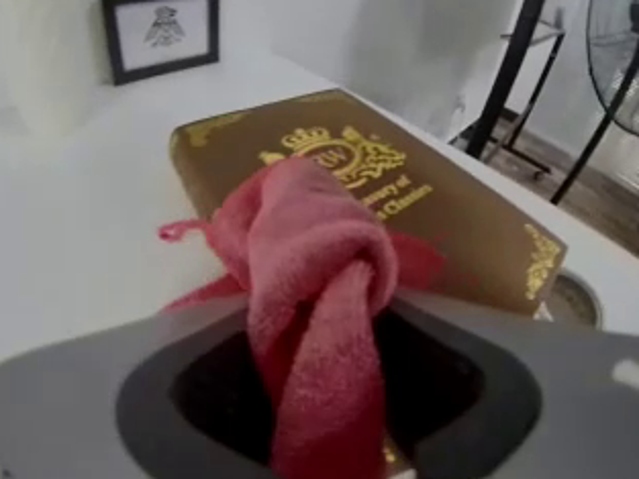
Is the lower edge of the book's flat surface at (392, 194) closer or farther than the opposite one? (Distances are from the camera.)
closer
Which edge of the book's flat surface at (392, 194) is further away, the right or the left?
the right edge
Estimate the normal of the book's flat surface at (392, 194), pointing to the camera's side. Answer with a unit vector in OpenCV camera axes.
x=0.11, y=-0.58, z=-0.80
